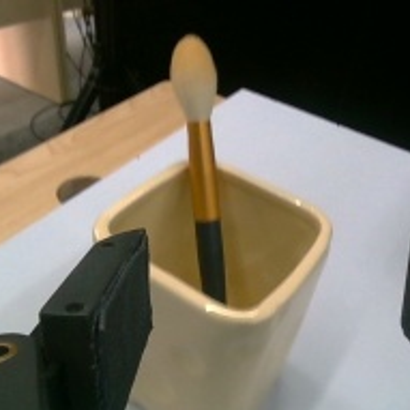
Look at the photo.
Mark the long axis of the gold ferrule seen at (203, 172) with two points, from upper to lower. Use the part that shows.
(199, 121) and (206, 220)
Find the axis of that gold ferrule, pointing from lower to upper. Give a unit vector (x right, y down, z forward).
x=-0.07, y=-1.00, z=0.02
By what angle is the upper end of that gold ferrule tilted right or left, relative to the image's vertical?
4° left.
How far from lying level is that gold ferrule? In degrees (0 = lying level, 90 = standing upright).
50°.
